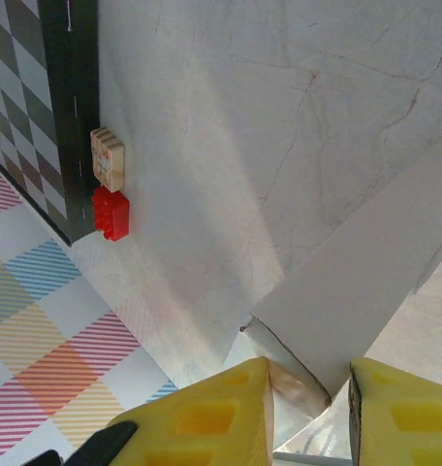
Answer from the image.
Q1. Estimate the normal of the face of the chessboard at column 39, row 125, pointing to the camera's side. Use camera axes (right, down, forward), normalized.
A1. [-0.70, 0.50, -0.51]

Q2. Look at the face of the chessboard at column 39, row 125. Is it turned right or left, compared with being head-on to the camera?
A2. Left.

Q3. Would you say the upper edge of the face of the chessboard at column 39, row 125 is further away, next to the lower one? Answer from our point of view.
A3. No.

